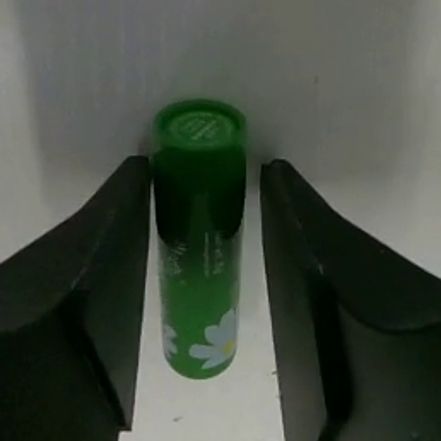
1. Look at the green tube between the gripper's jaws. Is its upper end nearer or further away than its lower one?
nearer
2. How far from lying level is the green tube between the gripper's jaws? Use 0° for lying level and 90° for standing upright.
0 degrees
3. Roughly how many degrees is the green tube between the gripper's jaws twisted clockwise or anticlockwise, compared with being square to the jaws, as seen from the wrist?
1 degree clockwise
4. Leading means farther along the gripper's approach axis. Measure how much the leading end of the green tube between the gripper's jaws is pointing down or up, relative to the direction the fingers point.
69 degrees up
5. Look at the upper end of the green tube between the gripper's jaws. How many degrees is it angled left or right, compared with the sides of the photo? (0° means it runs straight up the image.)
0 degrees
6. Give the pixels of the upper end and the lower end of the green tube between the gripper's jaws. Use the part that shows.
x=200, y=99 and x=198, y=378
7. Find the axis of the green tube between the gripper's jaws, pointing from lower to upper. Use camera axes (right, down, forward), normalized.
x=0.02, y=-0.77, z=-0.64
